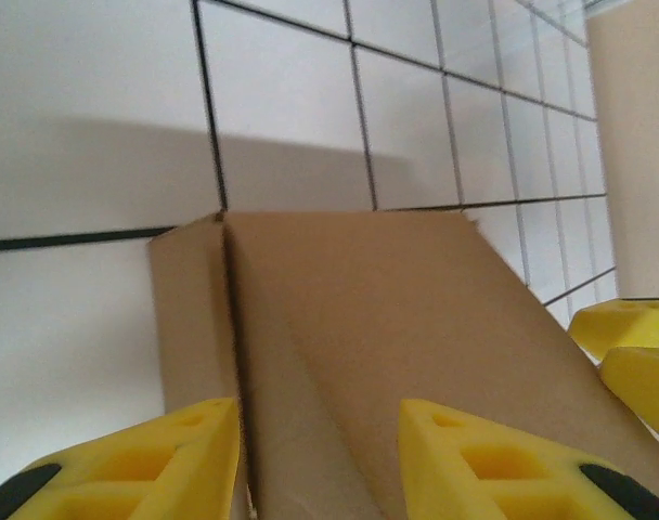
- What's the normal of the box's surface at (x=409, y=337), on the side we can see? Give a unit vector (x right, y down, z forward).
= x=0.50, y=-0.63, z=-0.60
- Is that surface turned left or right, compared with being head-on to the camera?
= right
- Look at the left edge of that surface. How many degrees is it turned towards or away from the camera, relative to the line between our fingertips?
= towards by 28°
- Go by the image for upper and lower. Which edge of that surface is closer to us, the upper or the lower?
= lower
